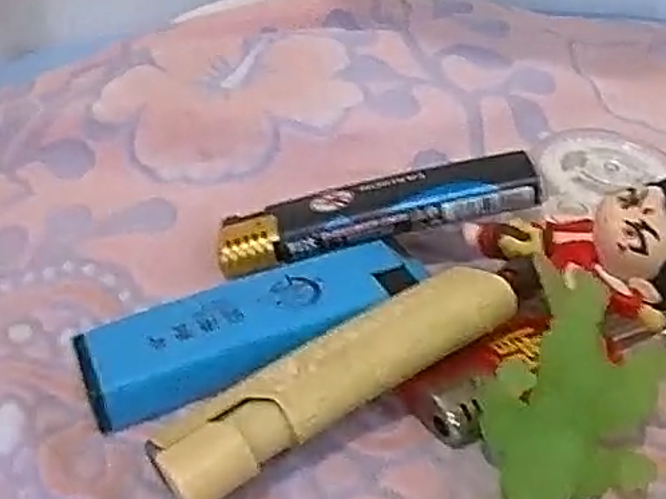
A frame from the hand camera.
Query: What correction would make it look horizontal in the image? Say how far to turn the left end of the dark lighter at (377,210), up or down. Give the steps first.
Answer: Ends: left (217,253); right (539,177)
Result: turn it 13 degrees up
